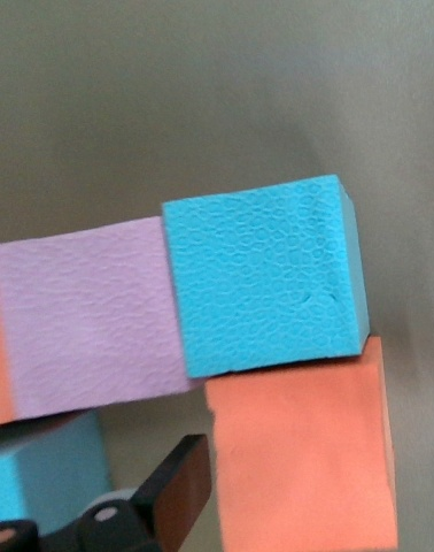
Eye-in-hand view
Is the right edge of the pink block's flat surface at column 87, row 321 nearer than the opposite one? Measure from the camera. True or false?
true
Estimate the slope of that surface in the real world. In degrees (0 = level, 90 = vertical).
1°
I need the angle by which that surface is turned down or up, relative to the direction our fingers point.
up by 6°
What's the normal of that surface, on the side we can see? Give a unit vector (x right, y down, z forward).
(-0.34, 0.00, -0.94)
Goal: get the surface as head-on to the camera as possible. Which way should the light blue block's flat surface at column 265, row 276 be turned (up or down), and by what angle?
turn it down by 1°
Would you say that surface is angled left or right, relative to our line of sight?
left
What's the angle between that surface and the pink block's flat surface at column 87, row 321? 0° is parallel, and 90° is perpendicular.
3°
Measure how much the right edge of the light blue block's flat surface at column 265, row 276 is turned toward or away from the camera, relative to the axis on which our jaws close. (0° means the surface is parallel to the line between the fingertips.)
toward by 3°
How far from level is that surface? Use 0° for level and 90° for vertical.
2°
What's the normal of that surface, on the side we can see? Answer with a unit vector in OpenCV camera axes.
(-0.38, -0.02, -0.93)
